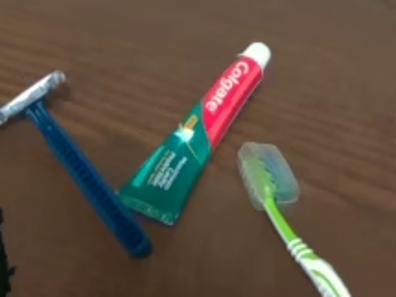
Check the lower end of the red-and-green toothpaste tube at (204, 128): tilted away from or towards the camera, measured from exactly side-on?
Towards

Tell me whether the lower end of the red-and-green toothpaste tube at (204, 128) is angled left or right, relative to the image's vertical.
Left

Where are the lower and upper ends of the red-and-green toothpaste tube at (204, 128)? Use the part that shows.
(140, 216) and (265, 45)

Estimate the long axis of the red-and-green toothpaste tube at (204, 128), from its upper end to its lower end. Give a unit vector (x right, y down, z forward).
x=-0.48, y=0.66, z=-0.57

